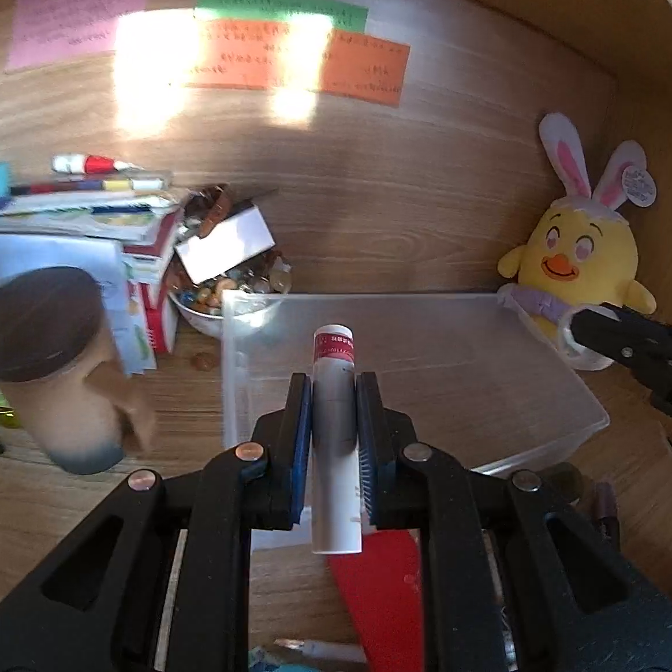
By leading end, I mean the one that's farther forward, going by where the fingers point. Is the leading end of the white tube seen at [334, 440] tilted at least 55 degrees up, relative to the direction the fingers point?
no
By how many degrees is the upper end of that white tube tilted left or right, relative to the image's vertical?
left by 2 degrees
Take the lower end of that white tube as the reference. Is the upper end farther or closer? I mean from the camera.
farther
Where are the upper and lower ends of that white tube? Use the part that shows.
[331, 324] and [338, 555]
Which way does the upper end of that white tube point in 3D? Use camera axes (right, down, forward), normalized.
x=-0.03, y=-0.88, z=0.47
